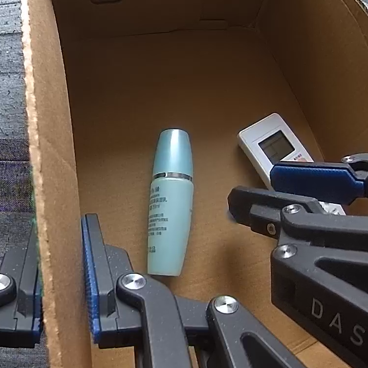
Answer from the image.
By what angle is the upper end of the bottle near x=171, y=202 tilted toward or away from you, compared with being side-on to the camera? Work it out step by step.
Ends: upper x=172, y=129; lower x=165, y=275
Axis, lower to upper (right, down, forward): [0.01, -0.97, 0.25]
Result: away from me by 12 degrees
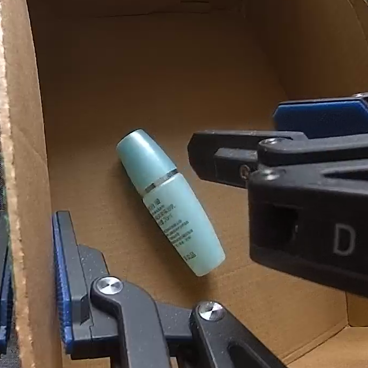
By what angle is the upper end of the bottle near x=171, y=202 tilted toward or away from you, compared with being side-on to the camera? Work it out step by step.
Ends: upper x=127, y=135; lower x=212, y=269
Axis, lower to upper (right, down, forward): [-0.57, -0.82, -0.02]
Result: toward me by 2 degrees
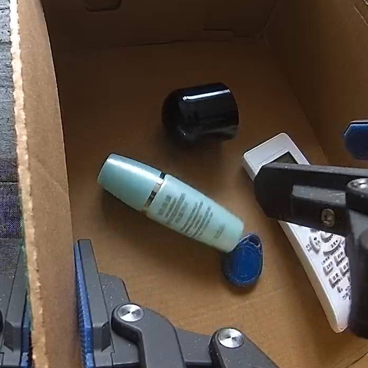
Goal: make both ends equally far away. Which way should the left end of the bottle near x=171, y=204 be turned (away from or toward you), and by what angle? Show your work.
Ends: left x=102, y=166; right x=239, y=242
Axis, right to left (right, down, forward): [-0.88, -0.47, -0.06]
Result: turn it away from me by 4 degrees
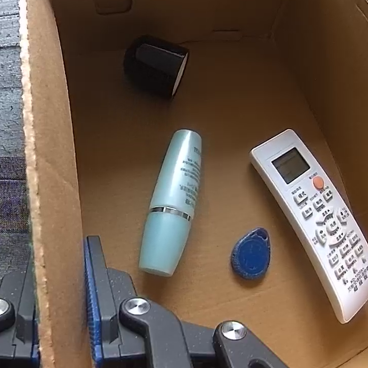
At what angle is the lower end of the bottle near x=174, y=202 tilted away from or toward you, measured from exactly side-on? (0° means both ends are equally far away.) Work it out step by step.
Ends: lower x=155, y=274; upper x=188, y=129
Axis, upper to lower (right, down, forward): [-0.19, 0.91, -0.37]
Result: toward me by 19 degrees
